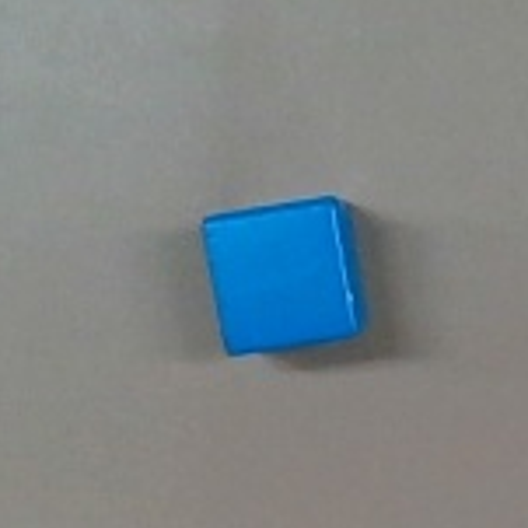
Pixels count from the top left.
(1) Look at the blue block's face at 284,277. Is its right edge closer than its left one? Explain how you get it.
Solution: Normal (right, down, forward): (-0.19, 0.03, -0.98)
Result: Yes.
